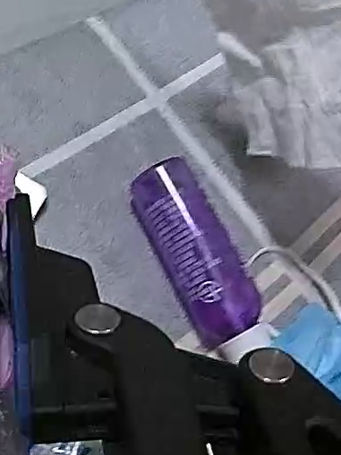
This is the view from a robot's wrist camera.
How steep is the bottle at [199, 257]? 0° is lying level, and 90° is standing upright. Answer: 0 deg
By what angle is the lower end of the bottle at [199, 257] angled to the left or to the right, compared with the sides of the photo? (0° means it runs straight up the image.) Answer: 28 deg right
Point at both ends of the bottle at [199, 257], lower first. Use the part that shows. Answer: [246, 349] and [150, 166]
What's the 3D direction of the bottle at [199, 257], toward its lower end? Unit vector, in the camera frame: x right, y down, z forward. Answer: (0.47, 0.86, -0.20)
